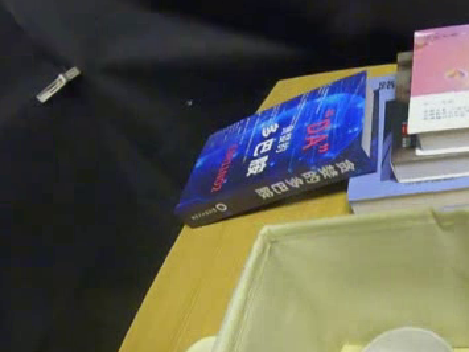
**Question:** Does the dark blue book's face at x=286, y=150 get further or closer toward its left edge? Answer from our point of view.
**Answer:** Further.

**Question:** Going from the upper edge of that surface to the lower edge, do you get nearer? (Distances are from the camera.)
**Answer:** Yes.

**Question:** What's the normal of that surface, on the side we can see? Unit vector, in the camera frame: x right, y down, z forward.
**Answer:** [-0.64, -0.61, -0.47]

